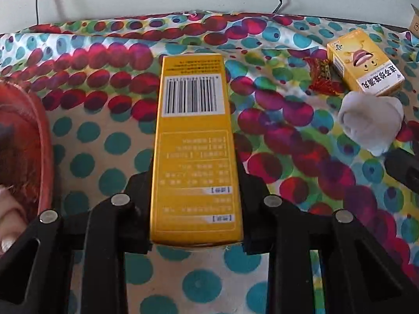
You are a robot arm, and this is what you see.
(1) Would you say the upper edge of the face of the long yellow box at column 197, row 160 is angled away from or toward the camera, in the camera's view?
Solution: away
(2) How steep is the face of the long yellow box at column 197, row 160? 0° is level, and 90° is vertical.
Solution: 7°
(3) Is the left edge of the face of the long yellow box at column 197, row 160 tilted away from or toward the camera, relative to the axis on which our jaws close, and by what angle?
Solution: away by 7°
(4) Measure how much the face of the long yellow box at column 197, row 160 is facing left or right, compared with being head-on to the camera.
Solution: left by 6°
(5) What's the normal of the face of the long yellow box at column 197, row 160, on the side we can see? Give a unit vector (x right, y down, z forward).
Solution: [-0.06, -0.38, -0.92]
